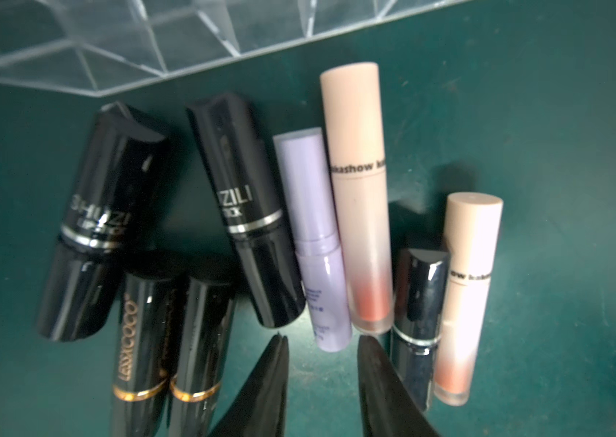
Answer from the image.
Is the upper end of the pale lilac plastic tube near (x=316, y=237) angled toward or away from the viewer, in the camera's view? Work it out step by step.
Ends: upper (x=298, y=130); lower (x=336, y=351)
Axis, lower to upper (right, down, forward): [-0.18, -0.94, -0.27]
Result: toward
